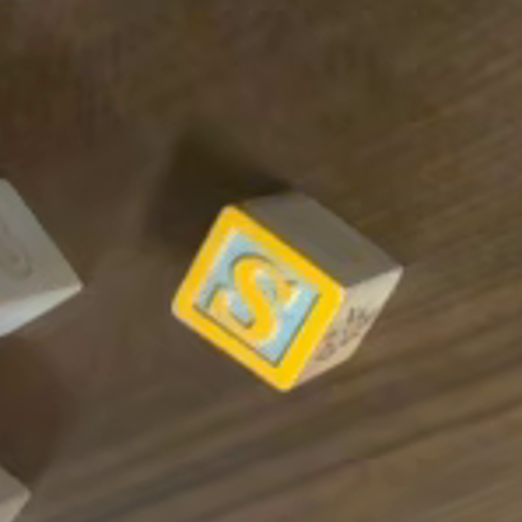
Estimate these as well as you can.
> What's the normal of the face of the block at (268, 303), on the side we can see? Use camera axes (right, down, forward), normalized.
x=-0.49, y=0.19, z=-0.85
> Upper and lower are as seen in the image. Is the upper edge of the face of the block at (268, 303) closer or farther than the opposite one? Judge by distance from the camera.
Closer
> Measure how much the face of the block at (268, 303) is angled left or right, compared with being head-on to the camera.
Left by 30°
